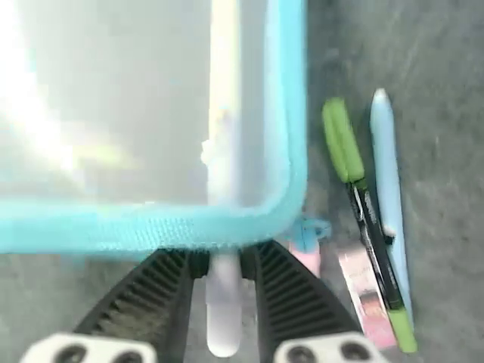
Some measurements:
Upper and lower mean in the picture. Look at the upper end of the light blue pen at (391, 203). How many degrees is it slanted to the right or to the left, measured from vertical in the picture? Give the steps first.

Ends: upper (376, 89); lower (408, 326)
Result: Left by 8 deg

